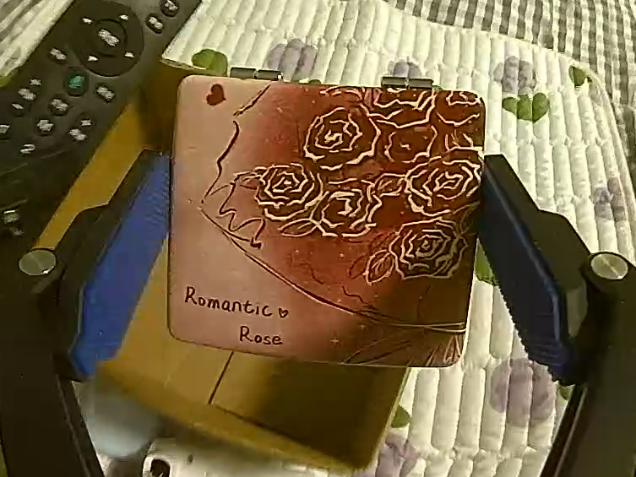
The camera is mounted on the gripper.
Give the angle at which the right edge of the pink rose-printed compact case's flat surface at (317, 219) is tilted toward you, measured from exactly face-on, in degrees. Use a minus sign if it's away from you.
4
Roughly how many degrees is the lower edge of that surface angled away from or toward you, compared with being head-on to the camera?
8° away from me.
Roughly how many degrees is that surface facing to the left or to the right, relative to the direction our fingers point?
4° to the left.
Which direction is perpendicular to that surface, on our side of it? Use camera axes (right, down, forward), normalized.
[-0.07, 0.17, -0.98]
